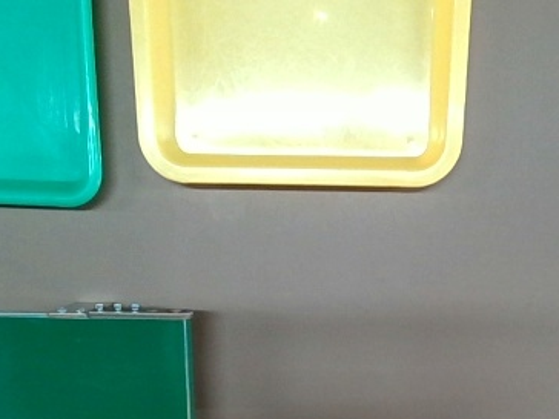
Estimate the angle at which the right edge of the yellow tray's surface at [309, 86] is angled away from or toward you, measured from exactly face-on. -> 2° toward me
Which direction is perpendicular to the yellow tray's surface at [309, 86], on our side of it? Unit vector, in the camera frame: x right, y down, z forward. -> [-0.09, 0.01, -1.00]
